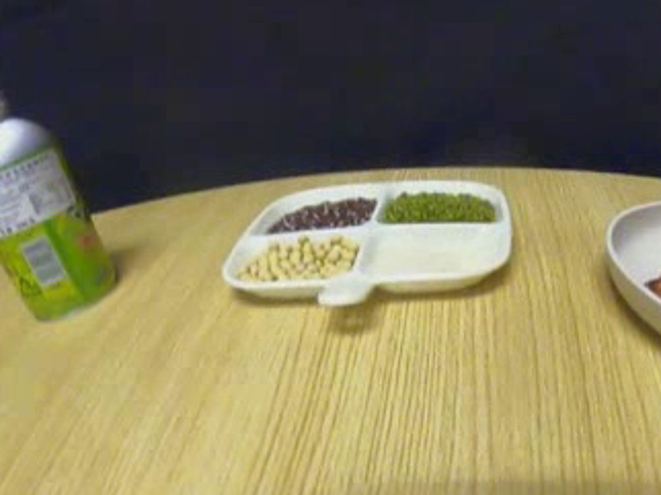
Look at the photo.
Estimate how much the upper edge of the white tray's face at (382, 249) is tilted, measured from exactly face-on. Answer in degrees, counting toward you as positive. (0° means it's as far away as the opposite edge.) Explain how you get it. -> Normal (right, down, forward): [-0.20, -0.88, -0.43]
Result: -63
